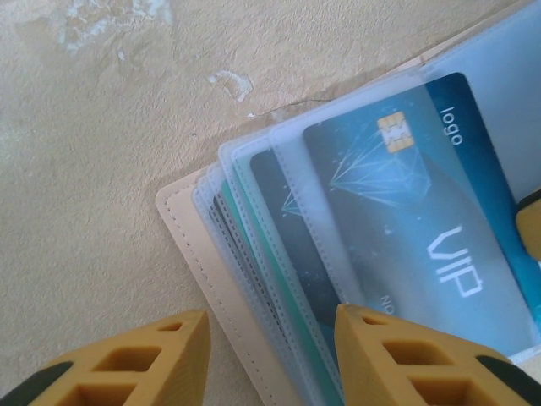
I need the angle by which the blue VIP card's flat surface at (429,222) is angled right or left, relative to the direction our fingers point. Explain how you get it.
Normal (right, down, forward): (0.02, -0.02, -1.00)
Fingers: (0.00, -0.44, 0.90)
Result: right by 1°

